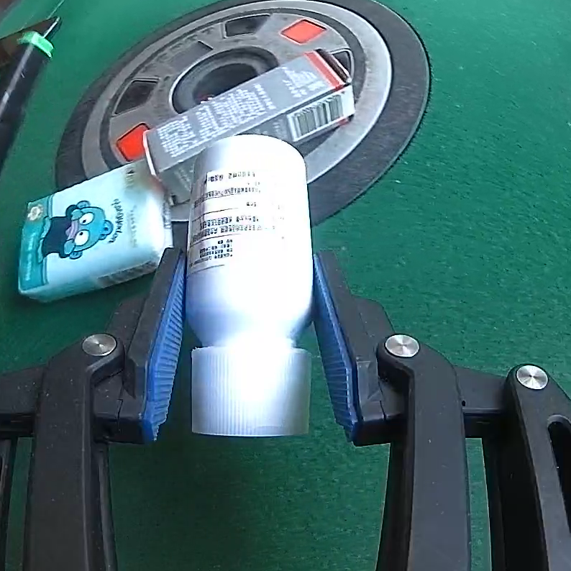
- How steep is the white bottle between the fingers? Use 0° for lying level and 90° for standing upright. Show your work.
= Ends: lower (252, 436); upper (247, 134)
Axis, upper to lower (right, down, forward): (0.04, 0.97, -0.22)
Up: (-0.23, -0.43, -0.87)
Result: 14°
